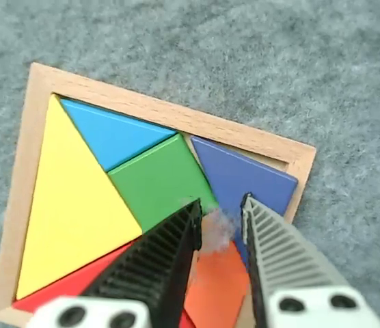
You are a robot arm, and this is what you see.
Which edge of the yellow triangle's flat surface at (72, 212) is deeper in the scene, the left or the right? left
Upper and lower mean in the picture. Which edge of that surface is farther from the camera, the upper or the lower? lower
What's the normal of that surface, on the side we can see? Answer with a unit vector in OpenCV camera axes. (-0.10, 0.14, -0.99)
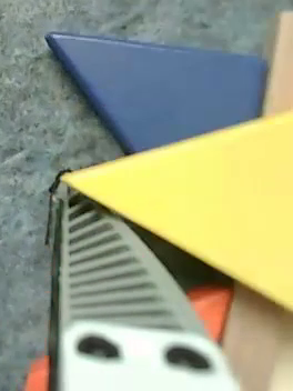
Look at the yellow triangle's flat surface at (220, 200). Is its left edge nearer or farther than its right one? nearer
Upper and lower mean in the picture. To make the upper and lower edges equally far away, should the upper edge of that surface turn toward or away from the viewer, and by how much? turn it away from the viewer by 2 degrees
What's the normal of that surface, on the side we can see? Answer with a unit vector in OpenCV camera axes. (0.19, 0.03, -0.98)
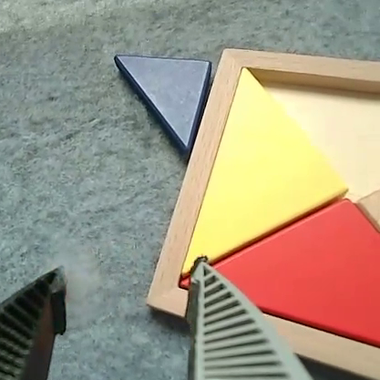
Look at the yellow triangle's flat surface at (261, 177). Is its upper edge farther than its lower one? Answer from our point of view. yes
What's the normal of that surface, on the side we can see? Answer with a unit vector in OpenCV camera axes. (-0.04, -0.41, -0.91)
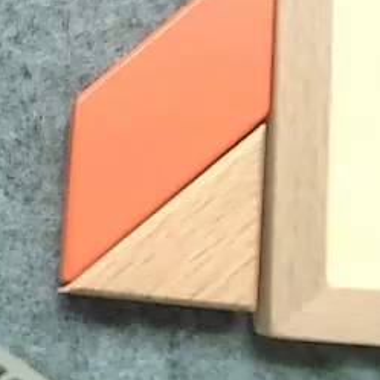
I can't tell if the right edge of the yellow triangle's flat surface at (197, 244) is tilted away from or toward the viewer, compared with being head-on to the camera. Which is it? away
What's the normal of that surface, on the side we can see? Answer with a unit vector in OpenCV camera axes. (0.27, -0.06, -0.96)
